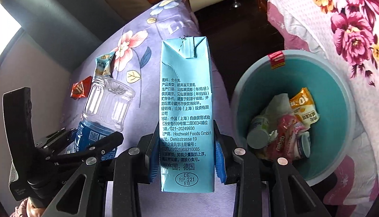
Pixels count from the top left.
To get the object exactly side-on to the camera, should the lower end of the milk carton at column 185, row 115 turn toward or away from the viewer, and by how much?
Turn it 6 degrees away from the viewer.

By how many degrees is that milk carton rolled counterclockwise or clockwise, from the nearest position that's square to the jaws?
1 degree CCW.

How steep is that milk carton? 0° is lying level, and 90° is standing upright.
13 degrees.

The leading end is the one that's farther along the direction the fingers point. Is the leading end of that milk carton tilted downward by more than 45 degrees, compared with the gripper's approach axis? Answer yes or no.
No.

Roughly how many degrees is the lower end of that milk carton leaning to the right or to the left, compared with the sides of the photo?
0 degrees.

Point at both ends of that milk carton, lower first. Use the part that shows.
column 186, row 193 and column 185, row 36

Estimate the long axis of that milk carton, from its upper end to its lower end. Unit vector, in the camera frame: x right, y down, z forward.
(0.01, 0.99, -0.12)

